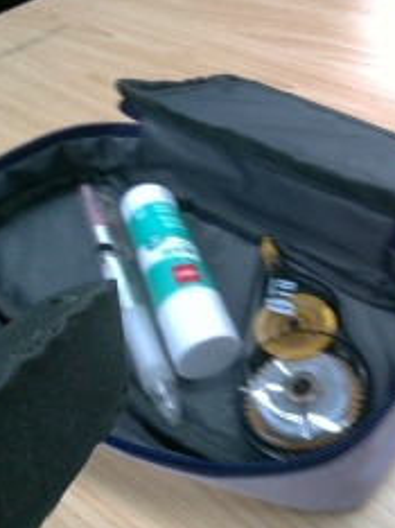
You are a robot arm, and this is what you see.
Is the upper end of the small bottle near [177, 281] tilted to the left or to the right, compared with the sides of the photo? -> to the left
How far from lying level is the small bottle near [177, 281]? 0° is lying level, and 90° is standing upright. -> 1°
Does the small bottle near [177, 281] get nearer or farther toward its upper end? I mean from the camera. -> farther
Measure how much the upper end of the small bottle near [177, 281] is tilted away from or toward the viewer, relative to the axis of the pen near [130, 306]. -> 1° toward the viewer
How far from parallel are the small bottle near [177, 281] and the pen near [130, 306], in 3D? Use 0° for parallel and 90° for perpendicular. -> 2°
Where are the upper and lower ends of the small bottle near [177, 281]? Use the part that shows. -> [138, 185] and [215, 374]
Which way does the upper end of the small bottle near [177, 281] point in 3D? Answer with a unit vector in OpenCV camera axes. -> [-0.30, -0.68, 0.66]
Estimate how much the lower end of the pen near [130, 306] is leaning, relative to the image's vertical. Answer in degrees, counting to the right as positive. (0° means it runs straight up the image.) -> 20
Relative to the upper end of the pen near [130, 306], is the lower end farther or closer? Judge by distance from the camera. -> closer
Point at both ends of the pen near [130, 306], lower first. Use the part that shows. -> [173, 424] and [87, 184]
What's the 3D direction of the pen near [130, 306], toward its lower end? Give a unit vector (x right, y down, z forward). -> [0.33, 0.66, -0.68]
